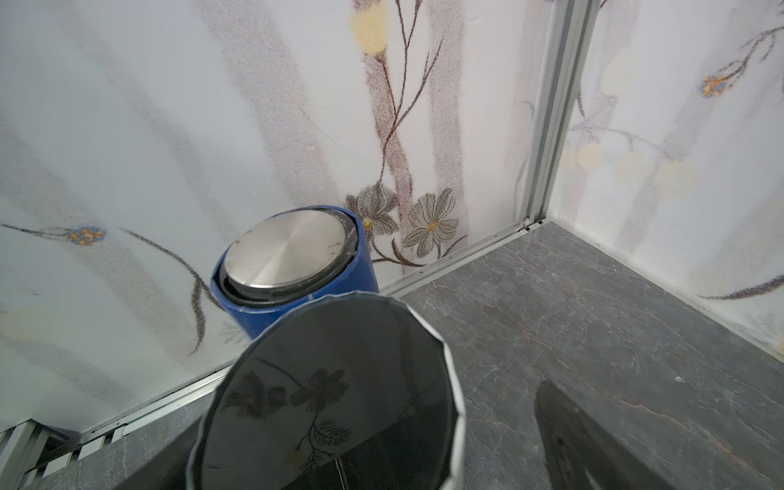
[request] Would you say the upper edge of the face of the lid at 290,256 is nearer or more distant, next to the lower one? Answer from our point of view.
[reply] More distant.
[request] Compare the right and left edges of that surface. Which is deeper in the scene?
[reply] Left.
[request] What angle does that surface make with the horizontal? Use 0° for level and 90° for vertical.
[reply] 2 deg.
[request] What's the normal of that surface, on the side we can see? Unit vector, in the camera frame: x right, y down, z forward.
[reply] (-0.08, -0.75, -0.66)
